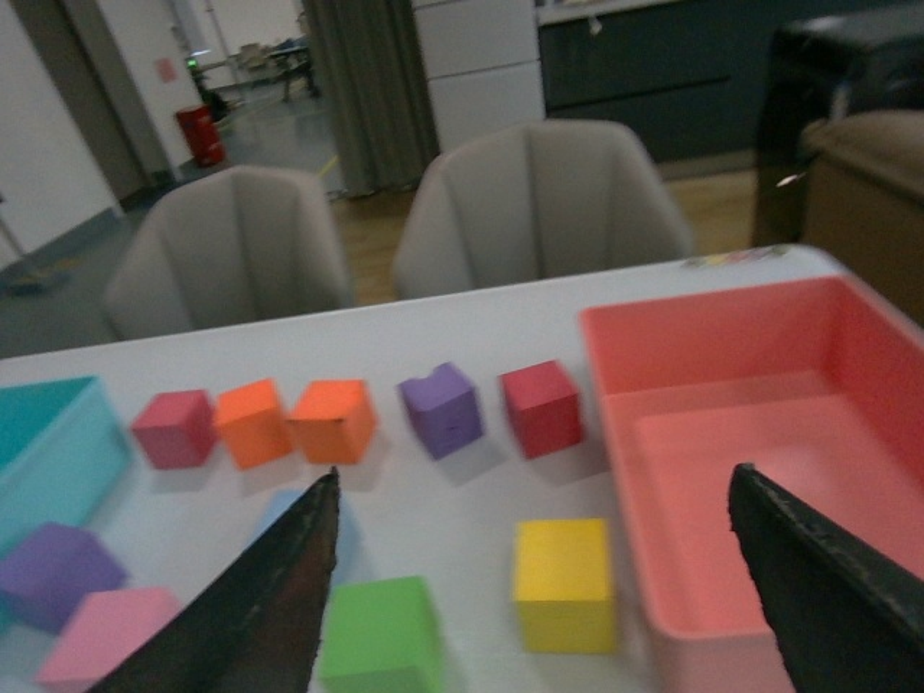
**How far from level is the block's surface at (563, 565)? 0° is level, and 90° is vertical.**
1 deg

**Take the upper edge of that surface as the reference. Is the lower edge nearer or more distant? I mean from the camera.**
nearer

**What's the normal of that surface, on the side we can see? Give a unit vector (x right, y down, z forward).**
x=-0.18, y=-0.82, z=-0.55

